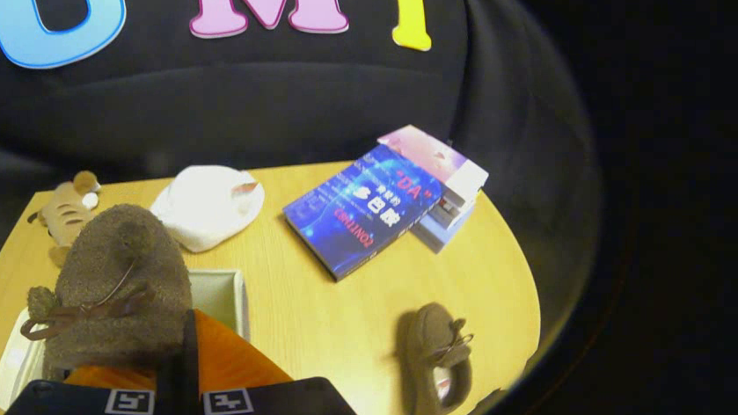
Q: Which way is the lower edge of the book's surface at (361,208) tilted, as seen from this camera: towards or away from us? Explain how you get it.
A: Normal (right, down, forward): (0.06, -0.57, -0.82)
Result: Towards
